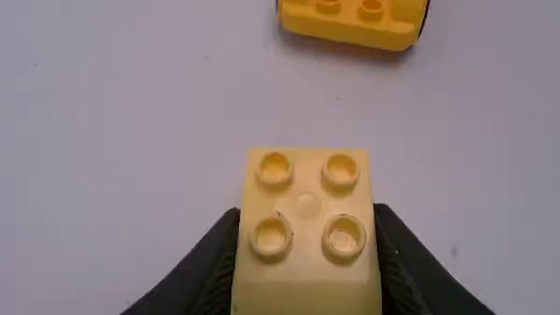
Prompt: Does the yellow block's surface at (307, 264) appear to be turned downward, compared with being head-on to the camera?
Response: no

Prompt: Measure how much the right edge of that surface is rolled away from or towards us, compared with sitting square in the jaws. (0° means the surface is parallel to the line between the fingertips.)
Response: 0°

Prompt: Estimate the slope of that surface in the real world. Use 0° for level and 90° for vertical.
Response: 5°

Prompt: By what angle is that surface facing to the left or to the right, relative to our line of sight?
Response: 0°

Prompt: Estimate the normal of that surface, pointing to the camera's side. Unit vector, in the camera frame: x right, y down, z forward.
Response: (-0.06, -0.42, -0.90)

